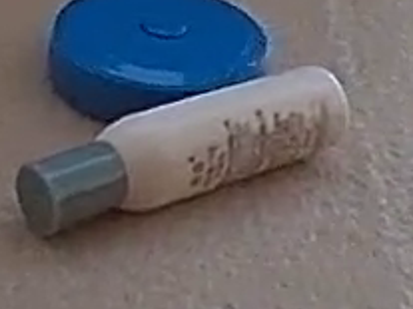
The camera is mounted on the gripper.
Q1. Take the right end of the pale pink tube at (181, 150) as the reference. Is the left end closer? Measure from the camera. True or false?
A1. True.

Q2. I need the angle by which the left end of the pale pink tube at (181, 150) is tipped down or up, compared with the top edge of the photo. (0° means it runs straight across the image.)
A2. Down by 18°.

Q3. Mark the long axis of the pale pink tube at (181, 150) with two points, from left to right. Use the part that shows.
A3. (20, 205) and (345, 102)

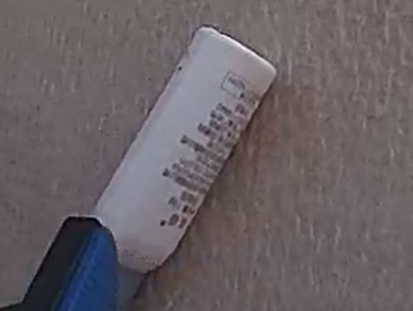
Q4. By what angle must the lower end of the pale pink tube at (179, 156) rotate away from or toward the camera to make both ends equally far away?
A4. Turn it toward the camera by 4°.

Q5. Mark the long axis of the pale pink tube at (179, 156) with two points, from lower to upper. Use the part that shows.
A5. (113, 266) and (246, 45)

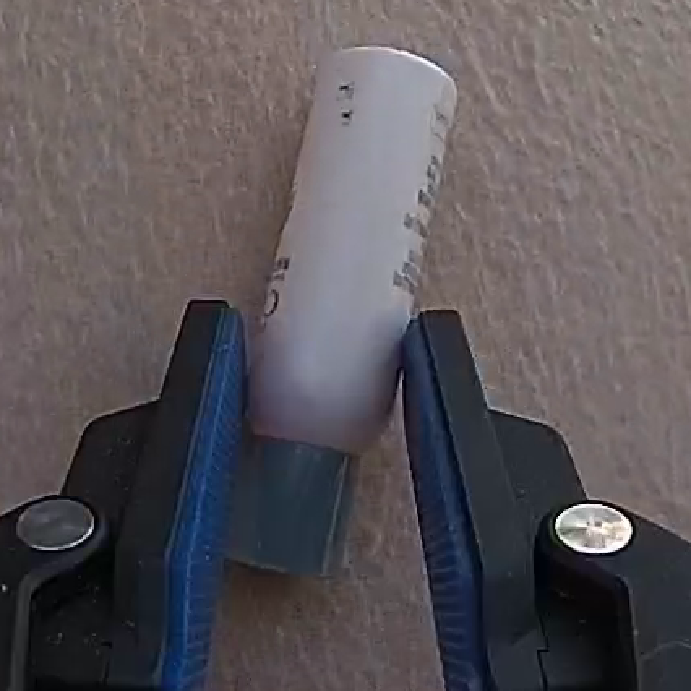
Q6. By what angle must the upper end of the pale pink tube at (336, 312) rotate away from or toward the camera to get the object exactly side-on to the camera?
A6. Turn it toward the camera by 18°.

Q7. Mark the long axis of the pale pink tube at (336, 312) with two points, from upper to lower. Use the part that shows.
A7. (400, 49) and (269, 572)

